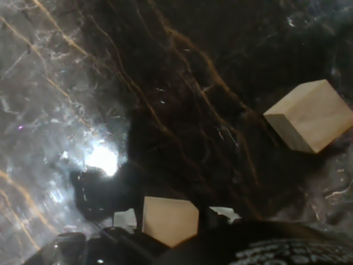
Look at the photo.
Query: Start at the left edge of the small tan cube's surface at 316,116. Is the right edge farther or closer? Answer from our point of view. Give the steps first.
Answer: Normal (right, down, forward): (0.14, 0.00, -0.99)
Result: Farther
